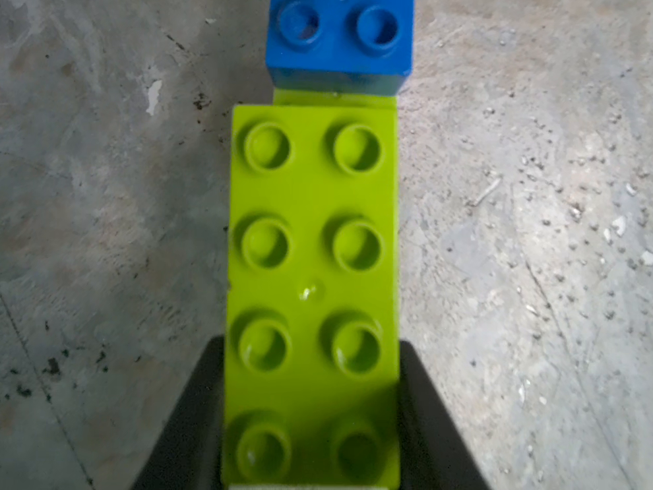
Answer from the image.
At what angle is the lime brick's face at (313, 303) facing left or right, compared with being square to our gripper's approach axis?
1° left
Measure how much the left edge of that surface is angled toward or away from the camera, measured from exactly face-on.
0°
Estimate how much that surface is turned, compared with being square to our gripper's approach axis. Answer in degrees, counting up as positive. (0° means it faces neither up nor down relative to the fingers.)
37
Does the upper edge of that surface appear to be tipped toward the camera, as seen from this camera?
Yes
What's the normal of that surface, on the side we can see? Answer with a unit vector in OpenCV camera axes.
(0.04, 0.12, -0.99)
